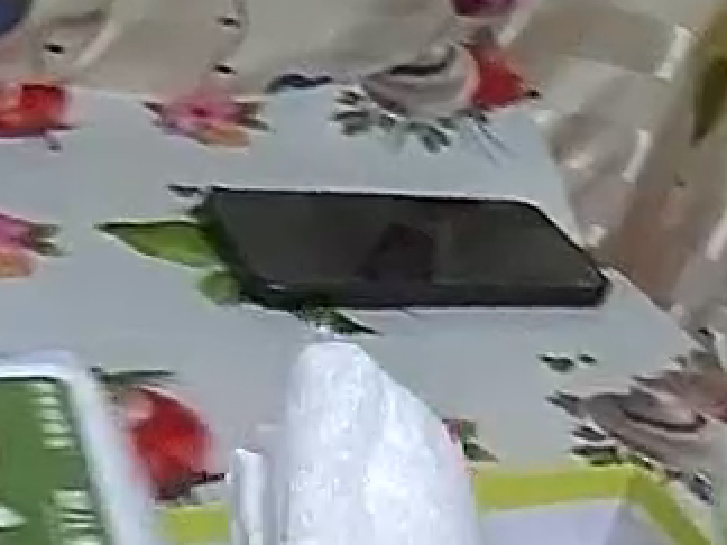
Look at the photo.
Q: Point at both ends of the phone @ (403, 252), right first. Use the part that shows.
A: (609, 265) and (197, 242)
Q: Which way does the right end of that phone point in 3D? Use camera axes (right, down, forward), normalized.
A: (0.91, 0.04, 0.40)
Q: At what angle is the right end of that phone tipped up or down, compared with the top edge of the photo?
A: down by 3 degrees
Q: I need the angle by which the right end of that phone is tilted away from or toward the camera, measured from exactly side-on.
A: away from the camera by 26 degrees
